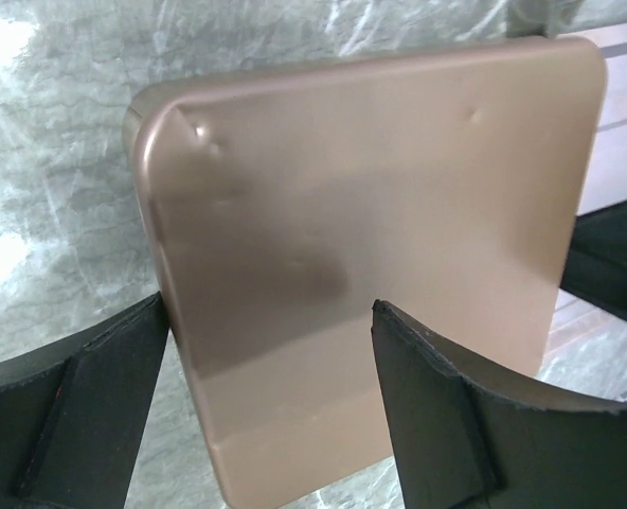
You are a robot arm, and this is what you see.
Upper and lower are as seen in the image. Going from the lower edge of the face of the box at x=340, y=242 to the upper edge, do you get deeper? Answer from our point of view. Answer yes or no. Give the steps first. Normal (right, down, forward): [0.43, 0.38, -0.82]
Result: No.
